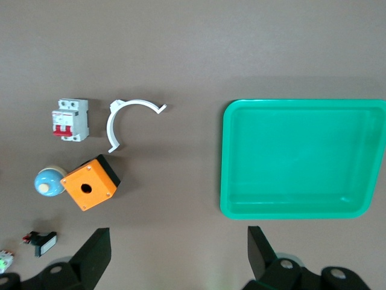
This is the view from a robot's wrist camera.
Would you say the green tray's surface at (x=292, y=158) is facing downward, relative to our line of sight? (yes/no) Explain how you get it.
Normal (right, down, forward): x=0.00, y=0.30, z=-0.95
Result: yes
